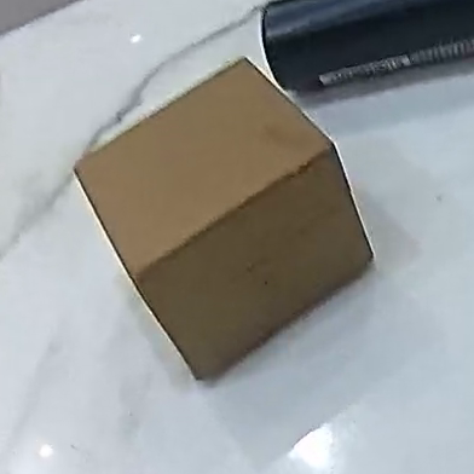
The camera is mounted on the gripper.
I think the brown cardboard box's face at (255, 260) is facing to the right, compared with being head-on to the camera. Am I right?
Yes
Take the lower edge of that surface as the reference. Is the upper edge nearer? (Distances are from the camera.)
Yes
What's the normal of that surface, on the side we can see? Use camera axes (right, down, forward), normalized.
x=0.40, y=0.49, z=-0.78
